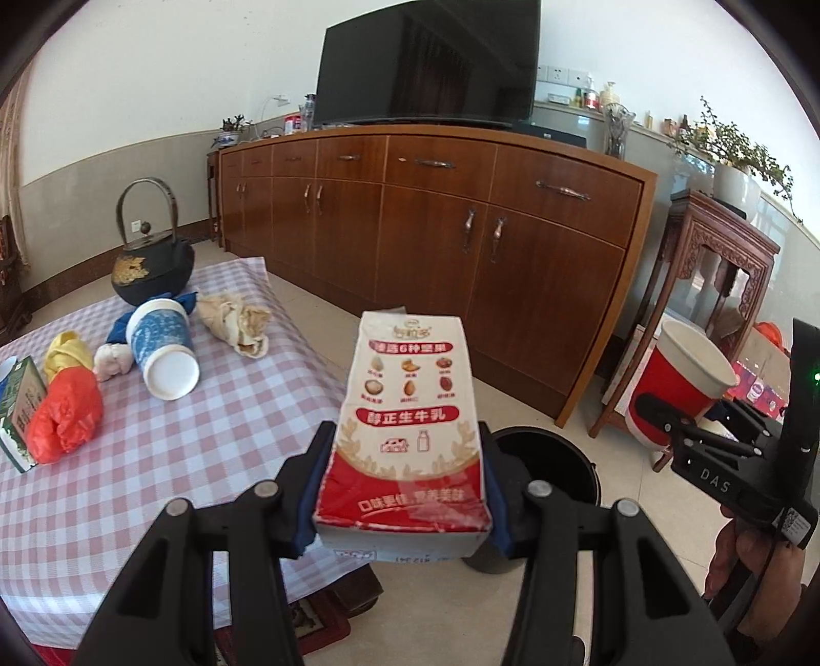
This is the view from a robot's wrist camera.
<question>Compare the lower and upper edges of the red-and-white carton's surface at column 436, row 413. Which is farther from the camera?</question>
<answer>the upper edge</answer>
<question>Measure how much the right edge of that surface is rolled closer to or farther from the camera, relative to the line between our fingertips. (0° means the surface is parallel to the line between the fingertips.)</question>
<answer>closer to the camera by 2 degrees</answer>
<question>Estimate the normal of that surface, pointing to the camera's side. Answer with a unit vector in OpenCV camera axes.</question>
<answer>(0.00, -0.80, -0.60)</answer>
